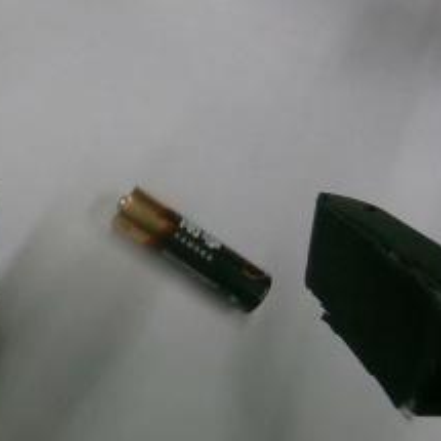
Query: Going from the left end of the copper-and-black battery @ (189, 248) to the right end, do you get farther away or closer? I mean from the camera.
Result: Farther away
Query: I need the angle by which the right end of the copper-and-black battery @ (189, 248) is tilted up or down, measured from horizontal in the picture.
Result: Down by 33°
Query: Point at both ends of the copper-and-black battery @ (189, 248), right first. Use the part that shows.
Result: (264, 297) and (120, 201)
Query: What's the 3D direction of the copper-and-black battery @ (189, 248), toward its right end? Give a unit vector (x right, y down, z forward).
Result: x=0.82, y=0.55, z=0.16
